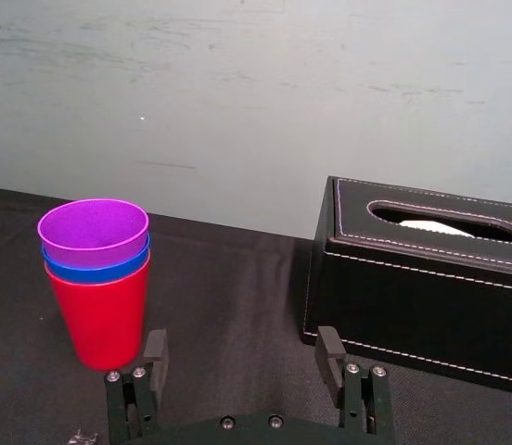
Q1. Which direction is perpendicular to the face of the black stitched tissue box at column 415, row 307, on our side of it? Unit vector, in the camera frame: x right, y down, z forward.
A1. x=-0.16, y=0.46, z=-0.87

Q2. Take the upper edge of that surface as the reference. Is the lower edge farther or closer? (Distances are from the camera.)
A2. Farther.

